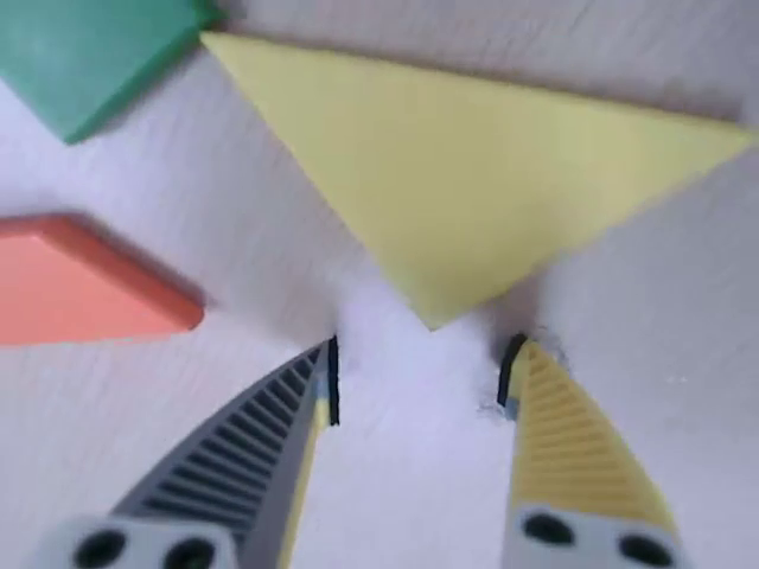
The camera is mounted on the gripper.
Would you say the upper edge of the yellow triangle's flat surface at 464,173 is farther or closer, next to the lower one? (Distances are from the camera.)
Closer.
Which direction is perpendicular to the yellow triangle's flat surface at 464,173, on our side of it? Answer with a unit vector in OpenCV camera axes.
x=-0.02, y=0.46, z=-0.89
